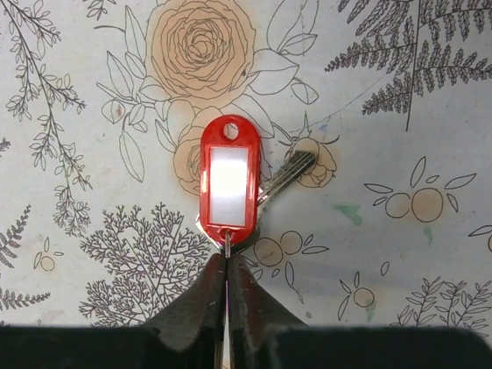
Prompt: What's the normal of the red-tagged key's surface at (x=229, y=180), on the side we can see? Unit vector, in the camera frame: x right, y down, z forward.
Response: [-0.13, 0.14, -0.98]

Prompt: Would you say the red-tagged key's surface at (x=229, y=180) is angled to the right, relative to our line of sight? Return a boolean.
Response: False

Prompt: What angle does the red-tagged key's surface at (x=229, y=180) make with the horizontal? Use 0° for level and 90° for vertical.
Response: 4 degrees.

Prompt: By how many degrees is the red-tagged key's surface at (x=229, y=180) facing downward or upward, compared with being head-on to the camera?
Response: Downward by 8 degrees.

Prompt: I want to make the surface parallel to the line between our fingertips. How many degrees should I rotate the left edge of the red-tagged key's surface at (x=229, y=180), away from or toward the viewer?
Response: Turn it toward the viewer by 10 degrees.

